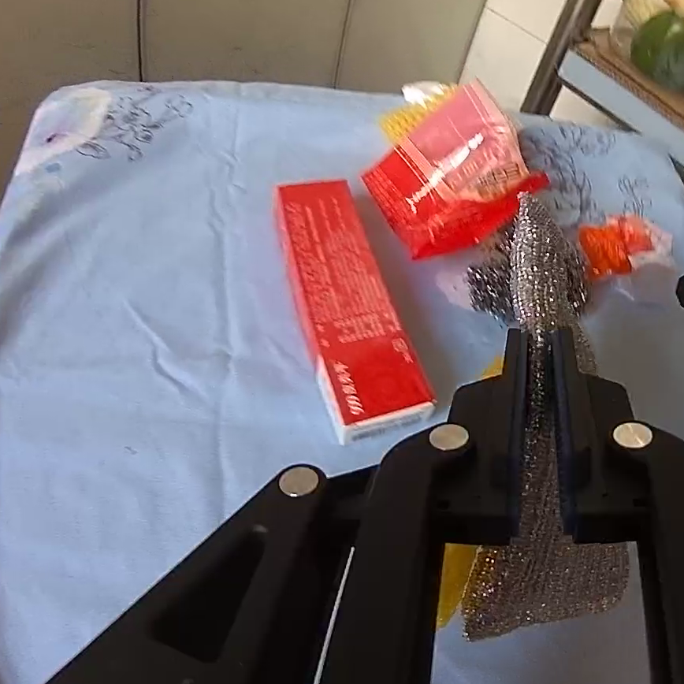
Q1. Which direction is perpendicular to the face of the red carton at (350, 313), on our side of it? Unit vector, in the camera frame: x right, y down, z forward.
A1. [0.05, -0.50, -0.87]

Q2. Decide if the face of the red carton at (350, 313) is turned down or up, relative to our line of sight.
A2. Up

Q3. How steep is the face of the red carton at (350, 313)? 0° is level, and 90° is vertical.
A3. 1°

